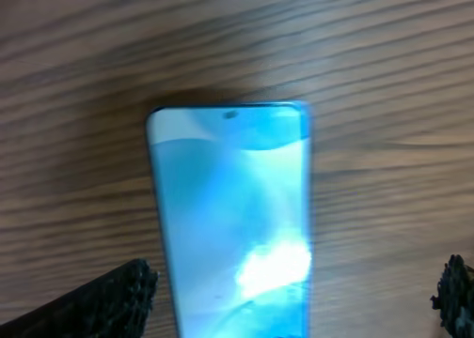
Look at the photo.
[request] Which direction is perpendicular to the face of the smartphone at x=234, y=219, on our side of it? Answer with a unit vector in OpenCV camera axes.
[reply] [-0.03, 0.27, -0.96]
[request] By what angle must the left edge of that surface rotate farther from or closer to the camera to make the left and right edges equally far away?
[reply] Turn it closer to the camera by 2°.
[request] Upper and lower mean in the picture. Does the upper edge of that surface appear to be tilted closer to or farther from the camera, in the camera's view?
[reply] Closer.
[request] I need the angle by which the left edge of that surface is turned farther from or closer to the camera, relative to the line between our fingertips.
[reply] Closer by 10°.
